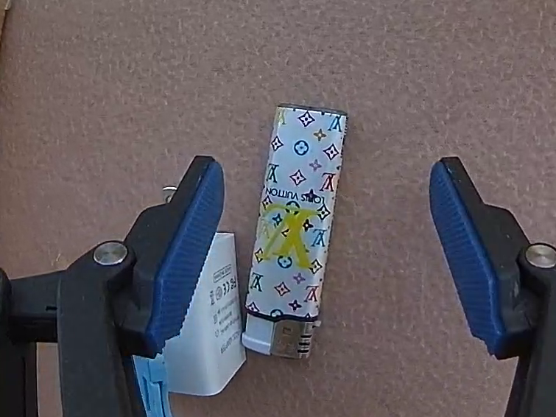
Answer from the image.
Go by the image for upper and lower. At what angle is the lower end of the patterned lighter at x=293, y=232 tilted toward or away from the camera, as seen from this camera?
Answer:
12° away from the camera
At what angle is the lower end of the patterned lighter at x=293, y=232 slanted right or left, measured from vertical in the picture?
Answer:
8° left
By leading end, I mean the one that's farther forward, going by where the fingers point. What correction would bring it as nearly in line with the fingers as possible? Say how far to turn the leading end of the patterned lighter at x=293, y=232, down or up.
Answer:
Turn it 63° down
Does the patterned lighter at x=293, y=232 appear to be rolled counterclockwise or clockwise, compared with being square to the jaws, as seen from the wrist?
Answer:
Clockwise
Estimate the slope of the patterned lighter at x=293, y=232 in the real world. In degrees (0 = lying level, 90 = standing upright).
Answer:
1°
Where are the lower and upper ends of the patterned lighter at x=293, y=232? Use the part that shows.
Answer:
x=276, y=356 and x=311, y=107
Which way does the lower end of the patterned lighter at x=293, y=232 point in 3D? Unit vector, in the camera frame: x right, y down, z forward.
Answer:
(-0.14, 0.98, 0.14)
